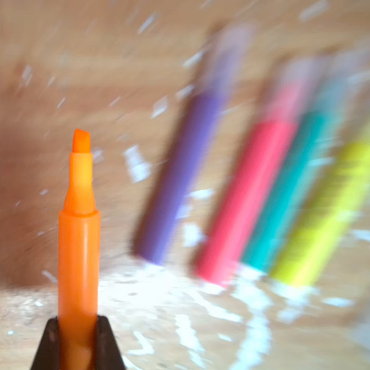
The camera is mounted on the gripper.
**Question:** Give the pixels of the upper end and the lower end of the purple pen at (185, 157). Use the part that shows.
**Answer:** (239, 24) and (144, 259)

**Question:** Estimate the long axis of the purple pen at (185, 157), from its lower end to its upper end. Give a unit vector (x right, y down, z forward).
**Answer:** x=0.35, y=-0.92, z=0.16

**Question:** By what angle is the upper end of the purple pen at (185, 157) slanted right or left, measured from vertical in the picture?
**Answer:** Right by 22 degrees

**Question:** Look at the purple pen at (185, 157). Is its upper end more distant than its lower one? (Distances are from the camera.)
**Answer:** Yes

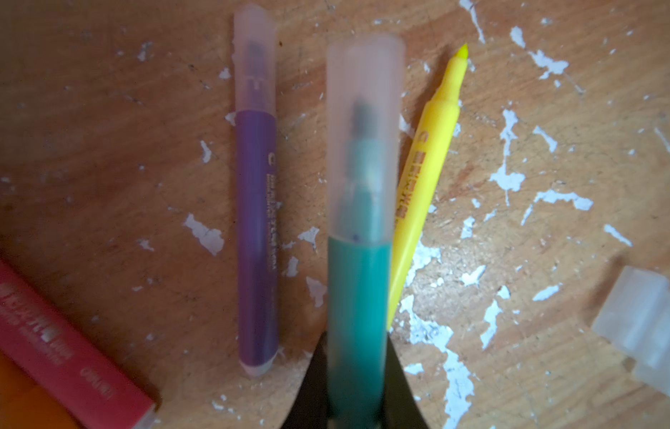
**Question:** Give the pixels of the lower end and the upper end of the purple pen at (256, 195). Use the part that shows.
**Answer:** (258, 375) and (254, 4)

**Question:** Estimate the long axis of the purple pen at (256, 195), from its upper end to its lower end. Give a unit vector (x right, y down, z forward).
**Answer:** x=0.00, y=1.00, z=0.08

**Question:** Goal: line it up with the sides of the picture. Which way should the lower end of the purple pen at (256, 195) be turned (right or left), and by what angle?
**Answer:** Turn it left by 1 degree

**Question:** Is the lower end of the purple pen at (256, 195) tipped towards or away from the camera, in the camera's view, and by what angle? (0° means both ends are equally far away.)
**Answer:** Away from the camera by 1 degree

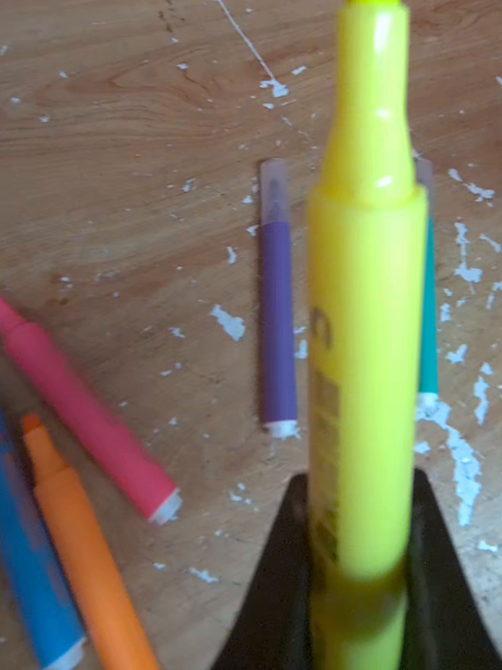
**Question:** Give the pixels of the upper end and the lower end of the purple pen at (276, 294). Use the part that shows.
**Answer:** (272, 159) and (280, 438)

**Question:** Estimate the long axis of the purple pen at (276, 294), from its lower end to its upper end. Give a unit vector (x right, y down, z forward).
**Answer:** x=-0.03, y=-0.98, z=0.21

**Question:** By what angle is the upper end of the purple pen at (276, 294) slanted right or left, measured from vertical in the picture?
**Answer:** Left by 2 degrees

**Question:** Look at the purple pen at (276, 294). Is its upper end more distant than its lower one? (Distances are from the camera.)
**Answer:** Yes

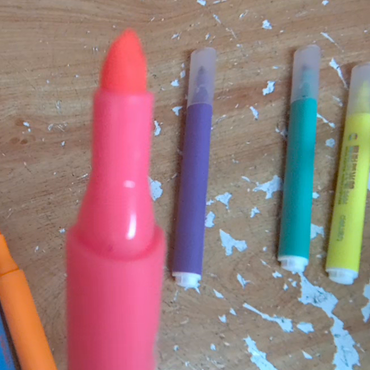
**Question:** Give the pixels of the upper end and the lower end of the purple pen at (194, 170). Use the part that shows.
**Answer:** (204, 48) and (185, 288)

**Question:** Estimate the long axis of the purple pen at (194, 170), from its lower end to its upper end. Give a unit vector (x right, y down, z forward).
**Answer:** x=0.08, y=-0.95, z=0.29

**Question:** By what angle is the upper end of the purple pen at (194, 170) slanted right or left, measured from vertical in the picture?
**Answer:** Right by 4 degrees

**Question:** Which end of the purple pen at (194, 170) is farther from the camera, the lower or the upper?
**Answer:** The upper end

